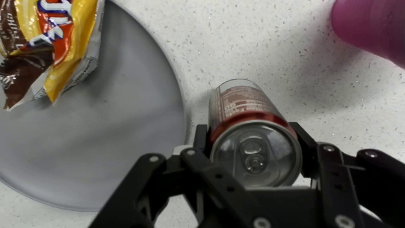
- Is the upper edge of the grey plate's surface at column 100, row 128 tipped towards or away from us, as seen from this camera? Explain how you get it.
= Normal (right, down, forward): x=-0.06, y=0.36, z=-0.93
Result: towards us
